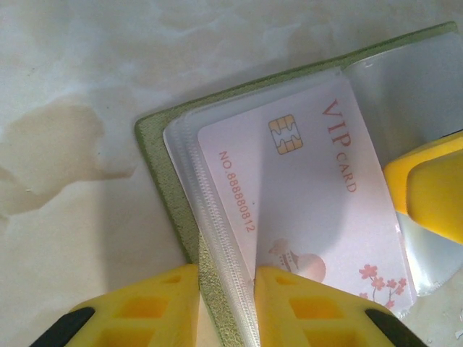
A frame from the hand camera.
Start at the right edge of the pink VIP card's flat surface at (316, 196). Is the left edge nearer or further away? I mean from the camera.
Nearer
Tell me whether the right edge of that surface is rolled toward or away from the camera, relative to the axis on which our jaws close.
Away from the camera
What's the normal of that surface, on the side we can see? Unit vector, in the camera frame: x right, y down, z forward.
x=0.17, y=0.01, z=-0.98
